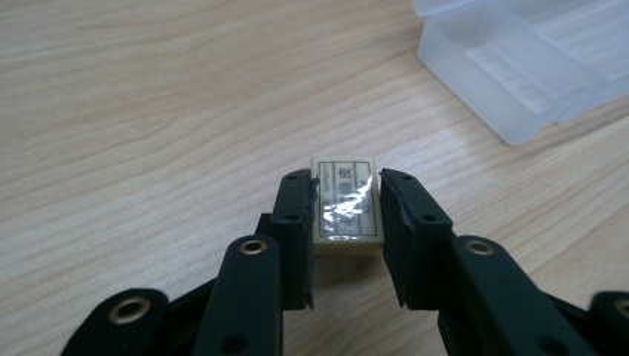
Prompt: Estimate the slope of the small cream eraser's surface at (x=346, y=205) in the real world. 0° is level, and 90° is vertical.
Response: 1°

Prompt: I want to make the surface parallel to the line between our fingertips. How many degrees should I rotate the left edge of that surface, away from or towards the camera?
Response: Turn it away from the camera by 1°

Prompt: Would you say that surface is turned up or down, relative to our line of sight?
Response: Up

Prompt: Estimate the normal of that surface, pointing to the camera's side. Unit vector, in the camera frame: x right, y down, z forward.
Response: x=0.02, y=-0.52, z=-0.85

